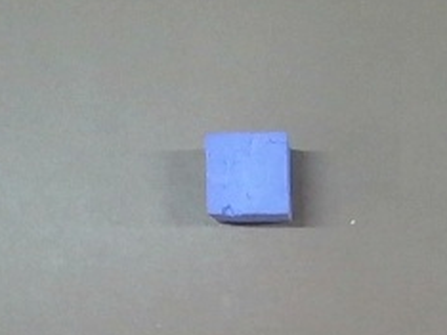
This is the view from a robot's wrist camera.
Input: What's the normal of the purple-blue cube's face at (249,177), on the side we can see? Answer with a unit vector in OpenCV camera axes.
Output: (-0.10, -0.10, -0.99)
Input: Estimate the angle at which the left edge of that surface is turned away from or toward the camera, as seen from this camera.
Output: 4° away
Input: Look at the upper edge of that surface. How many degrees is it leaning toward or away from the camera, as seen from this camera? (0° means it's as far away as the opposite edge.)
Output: 5° away
